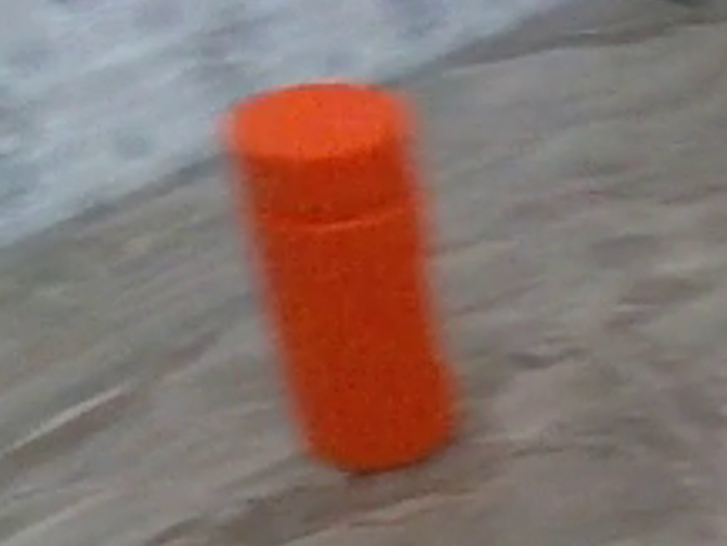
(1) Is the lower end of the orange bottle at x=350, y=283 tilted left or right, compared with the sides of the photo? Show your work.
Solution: Ends: lower x=382, y=470; upper x=315, y=84
Result: Right.
